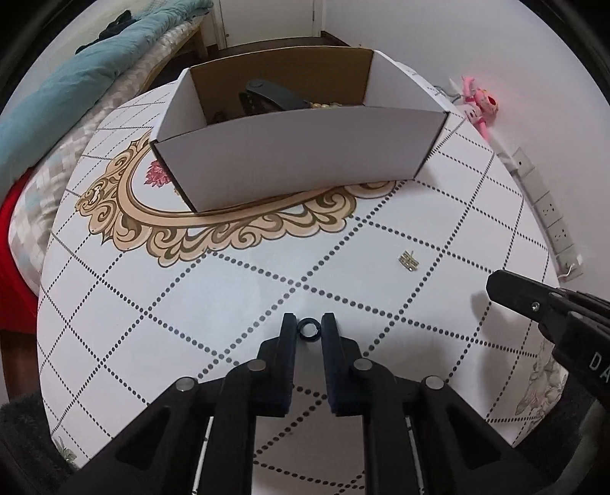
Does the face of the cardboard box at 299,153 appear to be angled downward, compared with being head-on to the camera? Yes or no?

yes

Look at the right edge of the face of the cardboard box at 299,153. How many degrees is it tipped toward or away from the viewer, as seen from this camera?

15 deg away

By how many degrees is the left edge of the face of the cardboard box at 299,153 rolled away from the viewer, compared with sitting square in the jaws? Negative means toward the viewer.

-13

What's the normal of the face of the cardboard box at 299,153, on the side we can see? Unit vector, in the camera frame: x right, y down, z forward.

[0.21, 0.89, -0.40]

